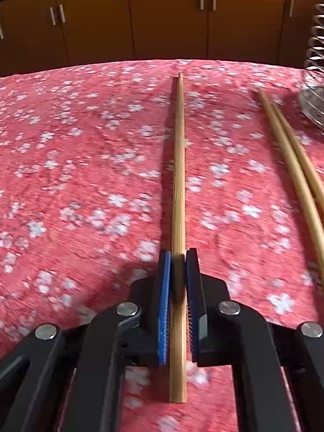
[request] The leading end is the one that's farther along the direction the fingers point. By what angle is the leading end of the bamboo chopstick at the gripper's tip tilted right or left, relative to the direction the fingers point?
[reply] 0°
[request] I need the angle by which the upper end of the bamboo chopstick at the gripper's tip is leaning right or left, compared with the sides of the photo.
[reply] 0°
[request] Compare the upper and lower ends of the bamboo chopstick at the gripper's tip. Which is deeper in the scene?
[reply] the upper end
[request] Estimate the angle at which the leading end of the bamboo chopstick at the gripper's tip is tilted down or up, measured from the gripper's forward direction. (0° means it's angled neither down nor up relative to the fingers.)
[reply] 36° up
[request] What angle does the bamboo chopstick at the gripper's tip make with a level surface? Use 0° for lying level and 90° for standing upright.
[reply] 0°
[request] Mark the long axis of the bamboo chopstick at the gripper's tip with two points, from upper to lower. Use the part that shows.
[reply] [179, 72] and [178, 402]
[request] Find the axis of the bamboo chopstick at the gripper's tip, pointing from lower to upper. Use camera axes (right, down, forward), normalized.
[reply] x=0.04, y=-0.83, z=0.55
